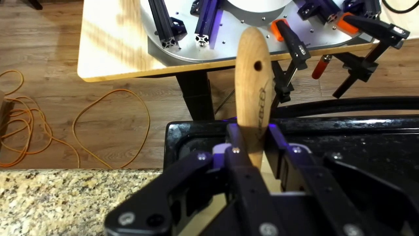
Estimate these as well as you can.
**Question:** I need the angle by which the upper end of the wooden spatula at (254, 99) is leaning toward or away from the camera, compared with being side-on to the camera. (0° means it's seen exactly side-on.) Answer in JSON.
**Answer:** {"direction": "toward", "degrees": 15}

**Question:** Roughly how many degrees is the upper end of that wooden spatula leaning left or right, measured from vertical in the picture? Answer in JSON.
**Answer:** {"direction": "none", "degrees": 0}

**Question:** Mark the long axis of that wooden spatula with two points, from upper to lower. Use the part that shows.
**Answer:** (254, 27) and (253, 168)

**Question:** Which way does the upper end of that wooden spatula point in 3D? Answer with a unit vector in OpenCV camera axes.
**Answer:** x=-0.05, y=-0.95, z=-0.31

